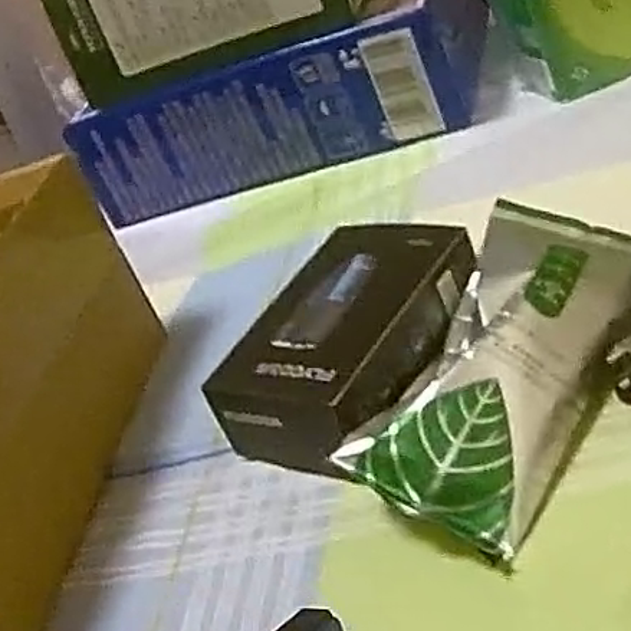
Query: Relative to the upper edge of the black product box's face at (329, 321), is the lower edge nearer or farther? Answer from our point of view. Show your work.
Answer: Normal (right, down, forward): [-0.38, -0.77, -0.52]
Result: nearer
